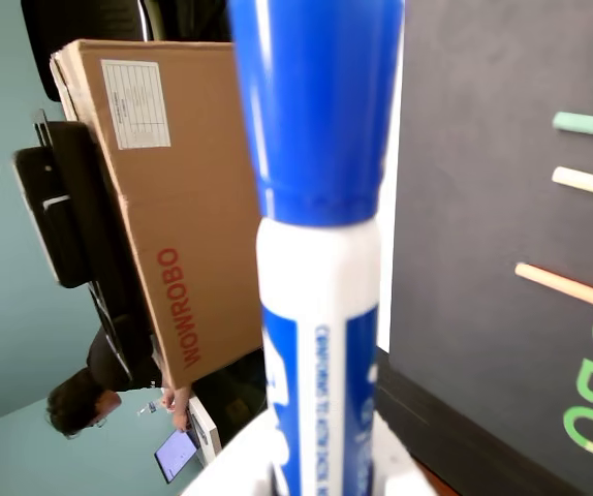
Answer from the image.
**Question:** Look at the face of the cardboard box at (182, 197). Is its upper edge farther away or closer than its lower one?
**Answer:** closer

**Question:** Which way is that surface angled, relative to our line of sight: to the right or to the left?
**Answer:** right

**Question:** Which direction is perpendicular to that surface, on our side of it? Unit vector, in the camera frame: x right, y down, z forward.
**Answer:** x=0.53, y=0.32, z=-0.78

